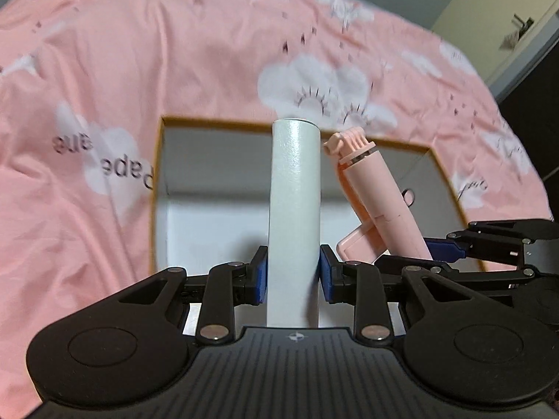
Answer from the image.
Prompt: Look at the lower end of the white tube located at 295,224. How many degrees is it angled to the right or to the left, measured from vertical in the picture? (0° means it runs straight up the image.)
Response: 1 degree left.

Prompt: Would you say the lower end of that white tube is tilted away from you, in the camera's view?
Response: No.

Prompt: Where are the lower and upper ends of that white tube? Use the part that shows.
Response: 292,327 and 298,119

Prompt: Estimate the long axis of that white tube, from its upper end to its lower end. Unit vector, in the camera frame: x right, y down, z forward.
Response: x=-0.04, y=0.98, z=-0.20

